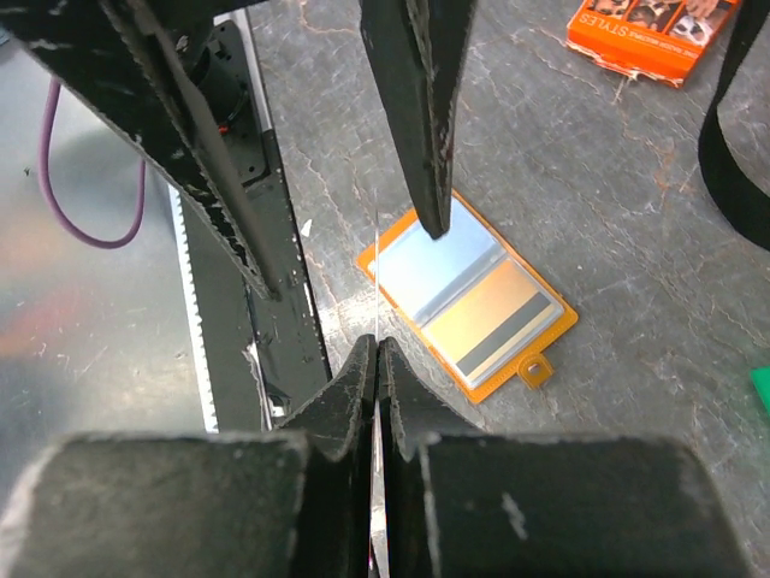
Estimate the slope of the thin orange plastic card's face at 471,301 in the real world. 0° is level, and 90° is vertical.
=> 1°
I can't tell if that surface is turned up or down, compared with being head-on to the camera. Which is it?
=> up
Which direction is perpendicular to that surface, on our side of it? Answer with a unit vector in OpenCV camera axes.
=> (-0.27, -0.19, -0.94)
